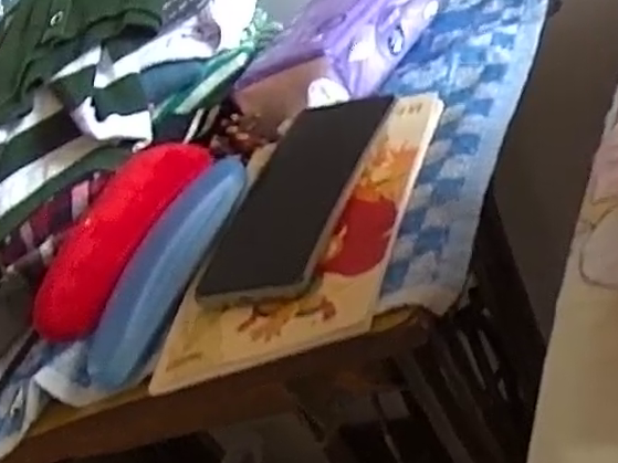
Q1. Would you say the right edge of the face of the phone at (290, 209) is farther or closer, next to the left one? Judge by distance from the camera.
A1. Closer

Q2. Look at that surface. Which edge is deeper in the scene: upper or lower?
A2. Upper

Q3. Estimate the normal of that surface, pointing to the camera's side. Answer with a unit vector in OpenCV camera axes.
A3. x=-0.40, y=-0.70, z=-0.59

